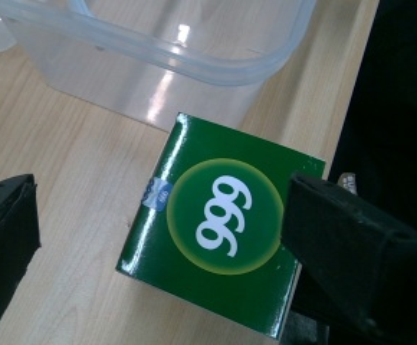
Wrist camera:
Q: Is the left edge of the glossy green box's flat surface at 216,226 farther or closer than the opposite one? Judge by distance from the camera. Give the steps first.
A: Normal (right, down, forward): [0.16, -0.29, -0.94]
Result: closer
